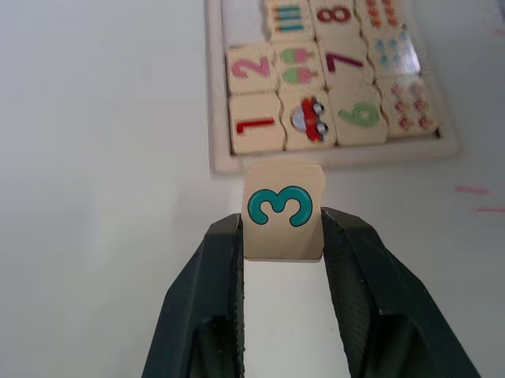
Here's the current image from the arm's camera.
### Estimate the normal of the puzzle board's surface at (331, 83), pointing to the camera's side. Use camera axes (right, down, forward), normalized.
(0.00, -0.32, -0.95)

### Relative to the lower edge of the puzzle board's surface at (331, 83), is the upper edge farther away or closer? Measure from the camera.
farther away

